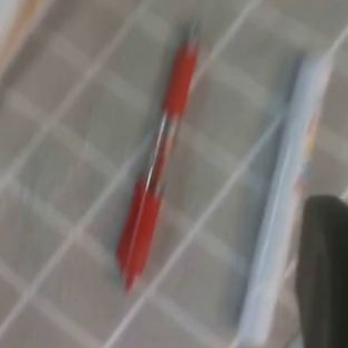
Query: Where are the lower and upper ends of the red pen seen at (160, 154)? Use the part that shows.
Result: (122, 289) and (198, 22)
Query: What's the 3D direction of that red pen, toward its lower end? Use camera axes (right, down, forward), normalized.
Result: (-0.27, 0.96, -0.08)
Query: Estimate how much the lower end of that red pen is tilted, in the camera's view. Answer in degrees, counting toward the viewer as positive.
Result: 6
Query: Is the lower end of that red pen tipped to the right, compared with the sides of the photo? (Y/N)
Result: N
